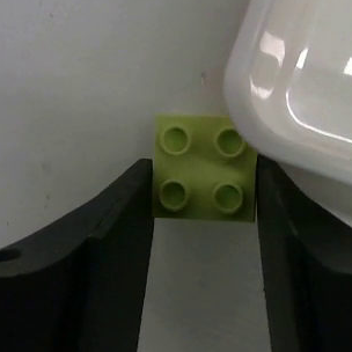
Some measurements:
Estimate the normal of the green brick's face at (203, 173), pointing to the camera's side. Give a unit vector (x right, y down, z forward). [-0.15, 0.06, -0.99]
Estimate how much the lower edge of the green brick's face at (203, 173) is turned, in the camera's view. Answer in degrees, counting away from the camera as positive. 3
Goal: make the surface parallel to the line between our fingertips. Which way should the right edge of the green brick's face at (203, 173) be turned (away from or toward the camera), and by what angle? Turn it away from the camera by 2 deg.
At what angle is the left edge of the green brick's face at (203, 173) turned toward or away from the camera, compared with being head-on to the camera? Away by 5 deg.
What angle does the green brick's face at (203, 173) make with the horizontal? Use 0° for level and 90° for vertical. 4 deg.
